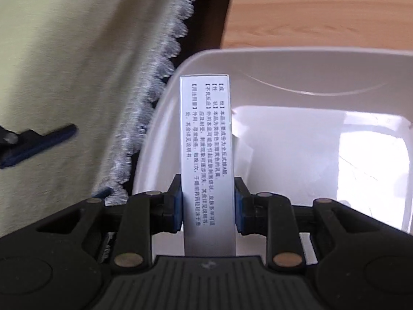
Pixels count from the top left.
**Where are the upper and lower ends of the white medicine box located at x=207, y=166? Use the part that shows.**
x=206, y=74 and x=209, y=257

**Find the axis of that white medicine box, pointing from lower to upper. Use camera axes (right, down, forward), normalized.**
x=-0.02, y=-1.00, z=0.03

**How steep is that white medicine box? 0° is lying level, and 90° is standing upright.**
12°

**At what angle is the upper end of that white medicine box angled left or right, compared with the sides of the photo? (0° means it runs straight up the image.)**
1° left

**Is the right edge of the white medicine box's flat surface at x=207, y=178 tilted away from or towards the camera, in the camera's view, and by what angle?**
3° away from the camera

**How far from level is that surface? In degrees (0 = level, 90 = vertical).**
30°

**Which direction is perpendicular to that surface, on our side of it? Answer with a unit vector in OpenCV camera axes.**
x=0.06, y=-0.03, z=-1.00

